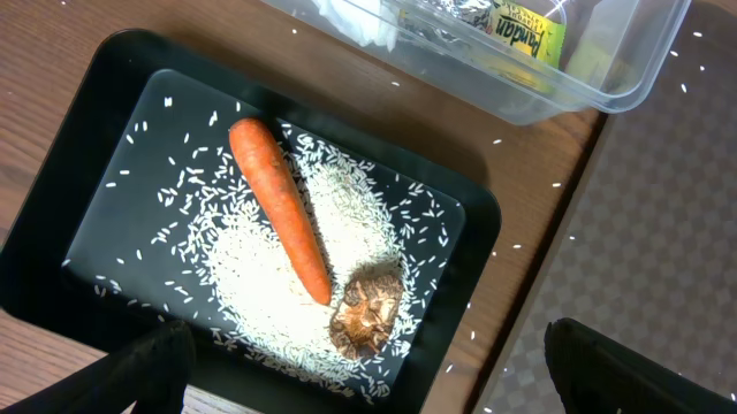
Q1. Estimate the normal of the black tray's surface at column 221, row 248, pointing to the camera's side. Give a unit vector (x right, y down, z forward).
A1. (0.09, 0.01, -1.00)

